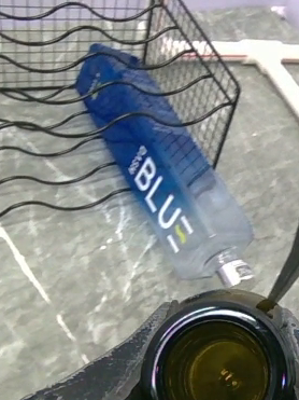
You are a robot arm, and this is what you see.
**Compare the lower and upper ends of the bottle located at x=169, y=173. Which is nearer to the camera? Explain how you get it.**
Ends: upper x=92, y=45; lower x=237, y=286
Axis, lower to upper (right, down, forward): [-0.40, -0.73, 0.56]
Result: Lower

